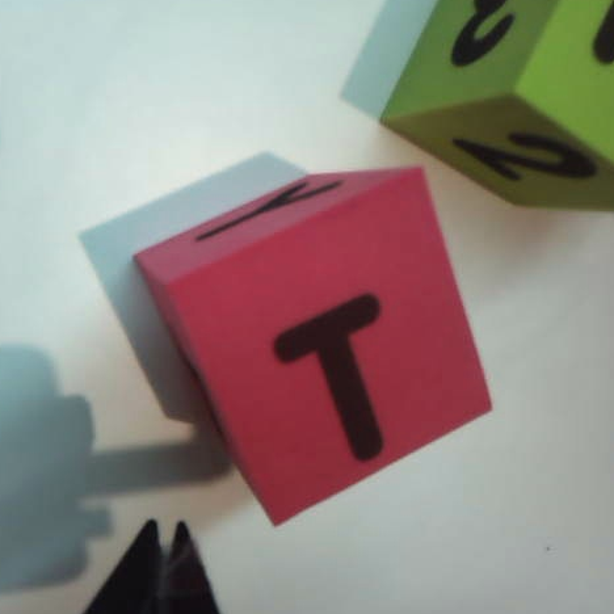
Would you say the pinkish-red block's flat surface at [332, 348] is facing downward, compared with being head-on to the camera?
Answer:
yep
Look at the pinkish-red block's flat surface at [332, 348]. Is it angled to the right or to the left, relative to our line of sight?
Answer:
right
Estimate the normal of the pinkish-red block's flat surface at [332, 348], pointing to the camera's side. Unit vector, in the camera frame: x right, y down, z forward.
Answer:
(0.37, 0.20, -0.91)
